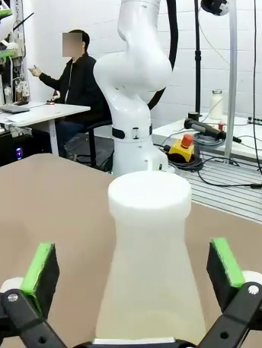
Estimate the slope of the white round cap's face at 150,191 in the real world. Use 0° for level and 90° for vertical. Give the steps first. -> Normal (right, down, forward): x=-0.03, y=-0.91, z=-0.40
Up: x=-0.05, y=-0.91, z=-0.40
Result: 1°
